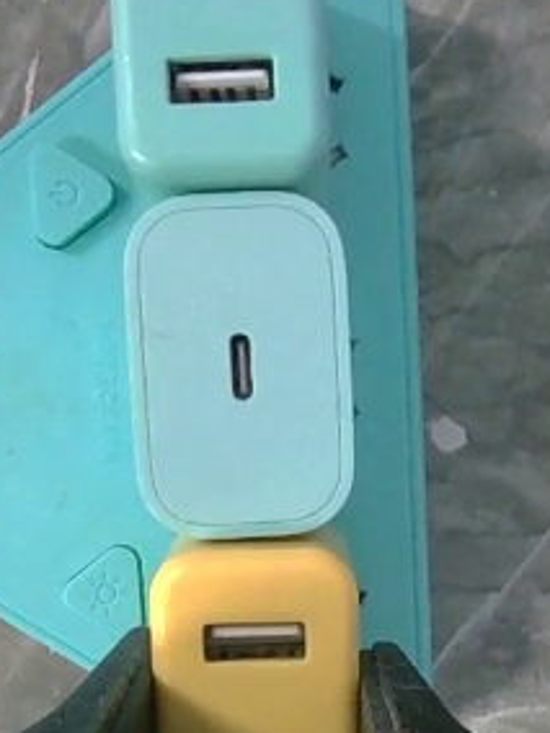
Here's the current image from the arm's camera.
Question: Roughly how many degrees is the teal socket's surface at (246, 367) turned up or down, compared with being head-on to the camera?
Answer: 3 deg up

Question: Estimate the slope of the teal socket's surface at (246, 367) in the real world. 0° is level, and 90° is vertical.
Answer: 24 deg

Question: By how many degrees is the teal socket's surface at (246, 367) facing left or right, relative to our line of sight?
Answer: 6 deg left

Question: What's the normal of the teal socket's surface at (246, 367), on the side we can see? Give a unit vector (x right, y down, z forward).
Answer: [-0.08, -0.05, -1.00]

